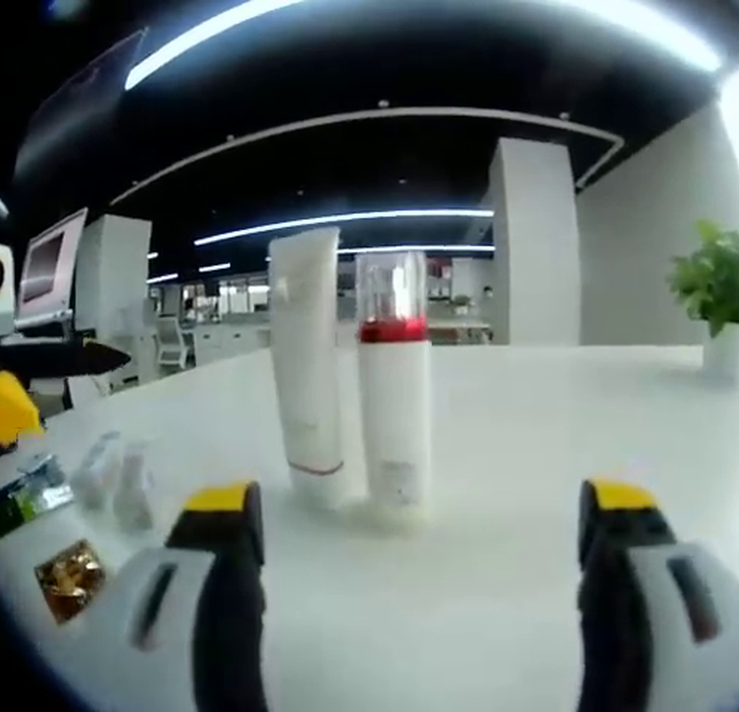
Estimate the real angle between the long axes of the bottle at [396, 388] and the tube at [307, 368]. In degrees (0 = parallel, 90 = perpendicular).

4 degrees

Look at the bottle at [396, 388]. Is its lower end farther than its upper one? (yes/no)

yes

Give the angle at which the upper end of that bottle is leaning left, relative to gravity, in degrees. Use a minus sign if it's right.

1

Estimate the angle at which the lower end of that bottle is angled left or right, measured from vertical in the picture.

3 degrees right

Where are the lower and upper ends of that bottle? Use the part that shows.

[403, 524] and [391, 251]

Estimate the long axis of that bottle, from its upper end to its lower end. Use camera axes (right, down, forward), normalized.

(0.05, 1.00, 0.07)

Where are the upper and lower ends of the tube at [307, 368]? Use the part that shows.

[306, 228] and [322, 507]

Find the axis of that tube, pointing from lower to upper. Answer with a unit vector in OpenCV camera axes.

(-0.02, -0.99, -0.13)

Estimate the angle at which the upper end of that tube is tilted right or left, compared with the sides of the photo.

3 degrees left

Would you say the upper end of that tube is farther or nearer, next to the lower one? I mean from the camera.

nearer

